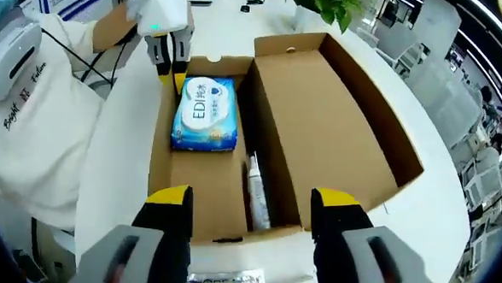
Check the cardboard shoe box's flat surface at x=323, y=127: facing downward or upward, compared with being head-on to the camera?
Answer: up
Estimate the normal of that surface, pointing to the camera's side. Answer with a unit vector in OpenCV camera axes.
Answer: [-0.08, -0.49, -0.87]
